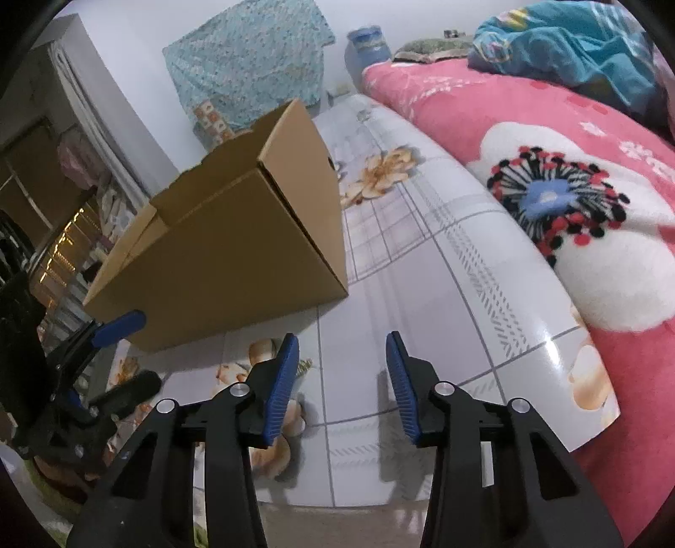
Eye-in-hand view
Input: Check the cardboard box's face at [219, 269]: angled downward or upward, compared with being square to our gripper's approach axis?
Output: downward
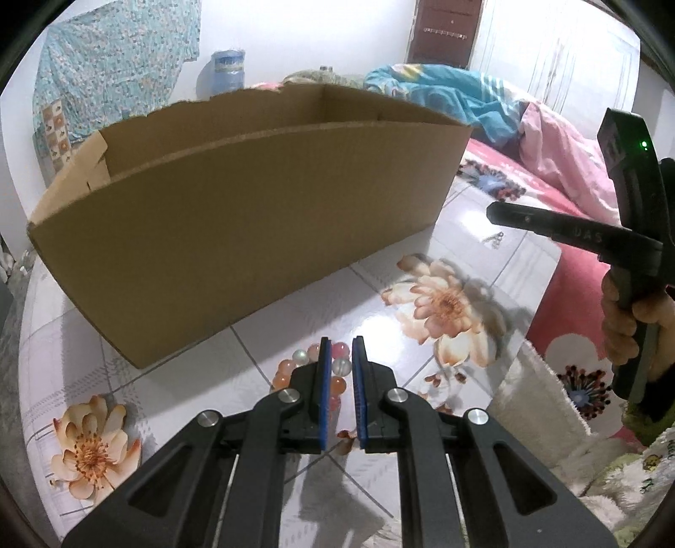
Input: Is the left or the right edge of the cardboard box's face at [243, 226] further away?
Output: the right edge
